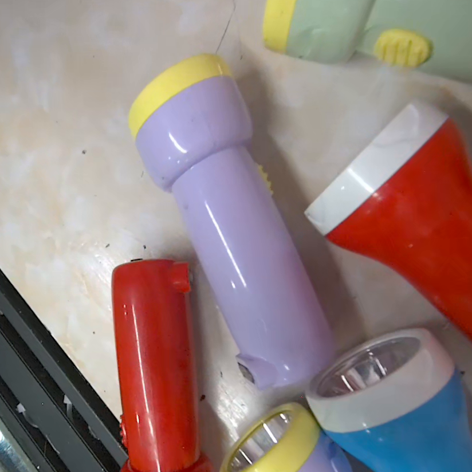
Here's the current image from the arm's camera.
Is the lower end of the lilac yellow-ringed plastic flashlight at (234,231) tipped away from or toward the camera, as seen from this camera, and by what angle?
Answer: 2 degrees toward.
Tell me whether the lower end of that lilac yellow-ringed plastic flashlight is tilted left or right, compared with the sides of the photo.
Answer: Right.
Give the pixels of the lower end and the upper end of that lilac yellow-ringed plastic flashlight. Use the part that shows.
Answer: (300,382) and (164,71)
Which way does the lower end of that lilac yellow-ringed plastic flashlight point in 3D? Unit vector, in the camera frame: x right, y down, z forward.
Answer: [0.43, 0.90, -0.02]
